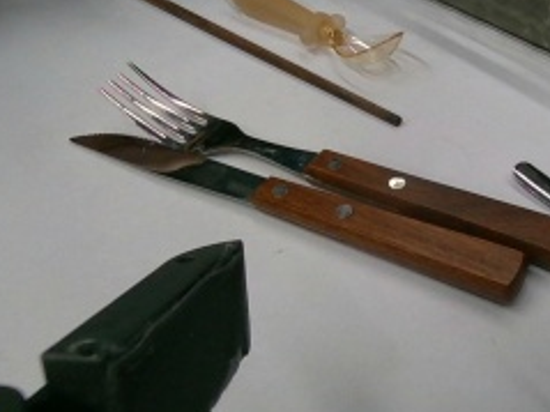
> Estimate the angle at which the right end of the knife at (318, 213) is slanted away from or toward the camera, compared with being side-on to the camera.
42 deg toward
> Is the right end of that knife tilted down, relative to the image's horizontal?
Yep
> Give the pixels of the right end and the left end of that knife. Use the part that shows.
(522, 282) and (75, 130)
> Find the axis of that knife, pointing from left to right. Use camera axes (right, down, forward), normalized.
[0.73, 0.26, -0.63]
